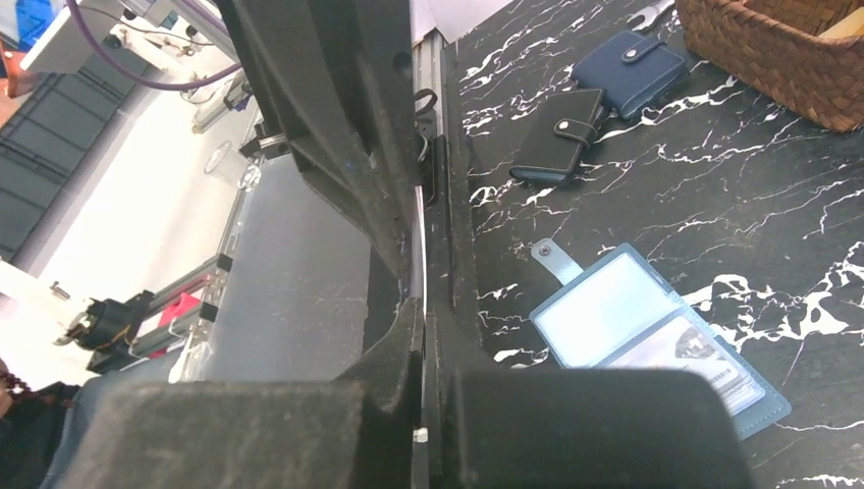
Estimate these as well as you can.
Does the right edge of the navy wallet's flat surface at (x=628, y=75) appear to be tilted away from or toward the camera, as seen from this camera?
Toward the camera
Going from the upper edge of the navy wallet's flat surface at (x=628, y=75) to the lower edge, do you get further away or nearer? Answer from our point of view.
Nearer
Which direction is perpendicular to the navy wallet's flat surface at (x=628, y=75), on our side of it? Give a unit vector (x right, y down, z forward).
(-0.58, -0.46, -0.67)
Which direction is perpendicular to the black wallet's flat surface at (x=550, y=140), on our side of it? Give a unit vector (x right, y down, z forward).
(-0.62, -0.43, -0.66)
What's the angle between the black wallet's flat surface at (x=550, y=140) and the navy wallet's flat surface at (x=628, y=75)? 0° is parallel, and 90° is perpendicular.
3 degrees
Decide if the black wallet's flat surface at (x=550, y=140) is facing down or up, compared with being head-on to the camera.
Up
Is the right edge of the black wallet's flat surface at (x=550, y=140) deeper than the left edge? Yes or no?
No
